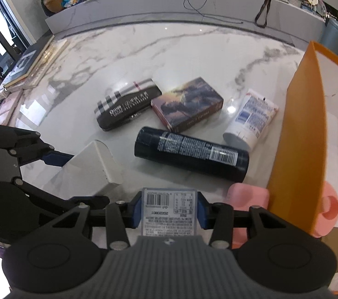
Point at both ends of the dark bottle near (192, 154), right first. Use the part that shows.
(247, 170) and (136, 138)
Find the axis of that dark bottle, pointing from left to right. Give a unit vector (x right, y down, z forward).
[0.94, 0.26, -0.24]
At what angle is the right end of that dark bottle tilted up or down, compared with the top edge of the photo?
down by 16 degrees
